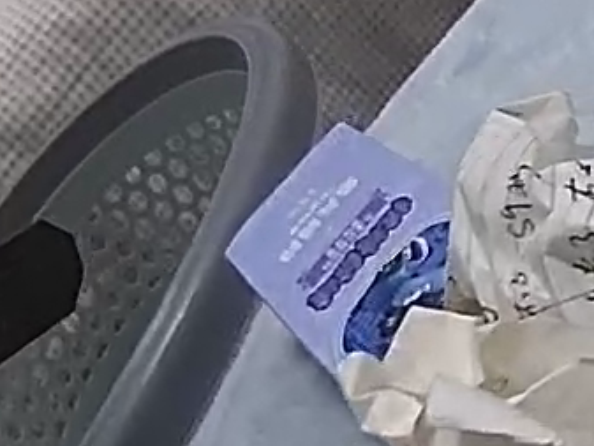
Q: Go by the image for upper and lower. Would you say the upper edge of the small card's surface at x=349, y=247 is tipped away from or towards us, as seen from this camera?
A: Away from us.
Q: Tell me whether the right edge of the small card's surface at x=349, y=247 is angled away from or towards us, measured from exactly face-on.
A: Towards us.
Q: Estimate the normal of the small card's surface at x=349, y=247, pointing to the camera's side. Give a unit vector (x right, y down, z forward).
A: [-0.62, -0.64, -0.45]
